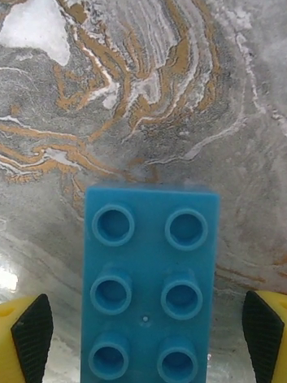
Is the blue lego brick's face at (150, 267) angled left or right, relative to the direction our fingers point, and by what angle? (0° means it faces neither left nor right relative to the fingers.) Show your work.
Normal (right, down, forward): (-0.04, 0.12, -0.99)
Fingers: (0.00, -0.44, 0.90)
Result: left by 2°

